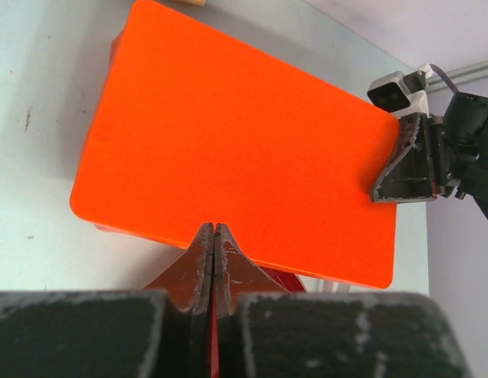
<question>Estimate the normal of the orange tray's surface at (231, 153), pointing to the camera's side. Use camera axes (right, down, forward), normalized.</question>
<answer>x=0.48, y=-0.11, z=-0.87</answer>
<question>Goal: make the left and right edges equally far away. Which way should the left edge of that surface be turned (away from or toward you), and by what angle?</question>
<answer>Turn it away from me by 27 degrees</answer>
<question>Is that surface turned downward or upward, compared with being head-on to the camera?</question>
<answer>Up</answer>
